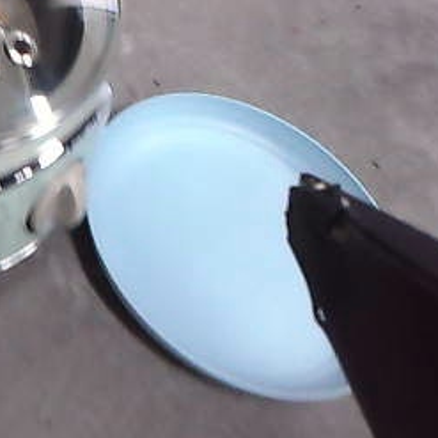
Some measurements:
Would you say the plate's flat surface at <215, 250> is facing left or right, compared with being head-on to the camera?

right

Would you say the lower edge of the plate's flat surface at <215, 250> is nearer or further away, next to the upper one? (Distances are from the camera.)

nearer

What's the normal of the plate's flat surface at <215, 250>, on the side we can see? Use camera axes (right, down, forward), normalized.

(0.42, -0.54, -0.73)

